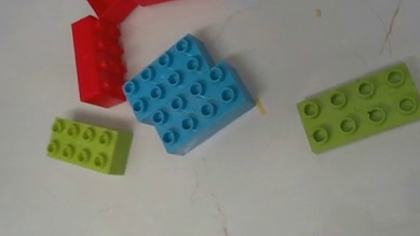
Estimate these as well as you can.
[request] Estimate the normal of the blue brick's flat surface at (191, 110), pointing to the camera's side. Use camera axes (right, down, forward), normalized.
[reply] x=-0.46, y=-0.17, z=-0.87
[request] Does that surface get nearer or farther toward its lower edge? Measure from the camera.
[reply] nearer
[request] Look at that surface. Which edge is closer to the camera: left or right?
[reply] the right edge
